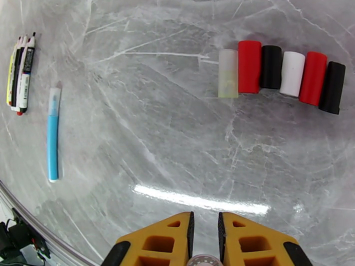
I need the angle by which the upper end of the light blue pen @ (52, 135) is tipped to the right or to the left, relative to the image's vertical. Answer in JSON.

{"direction": "right", "degrees": 1}

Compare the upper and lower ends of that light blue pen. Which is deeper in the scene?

The lower end

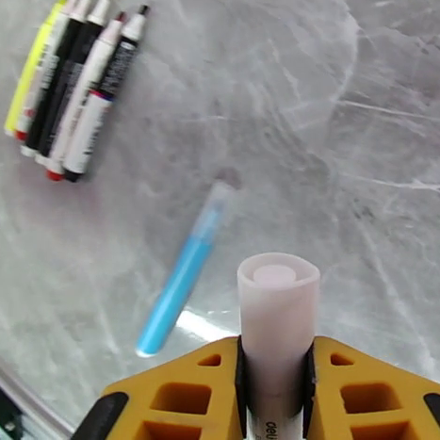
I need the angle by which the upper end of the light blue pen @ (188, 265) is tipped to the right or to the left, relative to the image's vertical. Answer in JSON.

{"direction": "right", "degrees": 25}

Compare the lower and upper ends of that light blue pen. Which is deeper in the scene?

The lower end

